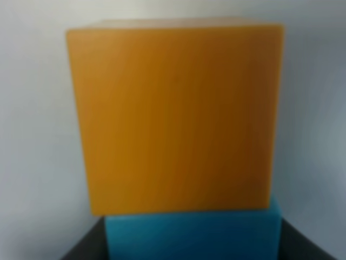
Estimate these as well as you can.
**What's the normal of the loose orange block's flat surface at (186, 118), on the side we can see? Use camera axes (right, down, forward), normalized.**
[0.03, 0.38, -0.93]

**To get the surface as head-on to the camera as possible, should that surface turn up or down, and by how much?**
turn it up by 20°

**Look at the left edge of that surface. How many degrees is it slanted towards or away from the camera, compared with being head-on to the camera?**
towards by 4°

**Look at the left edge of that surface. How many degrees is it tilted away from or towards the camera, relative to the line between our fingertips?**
towards by 1°

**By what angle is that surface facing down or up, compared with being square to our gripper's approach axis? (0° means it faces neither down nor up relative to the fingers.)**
0°

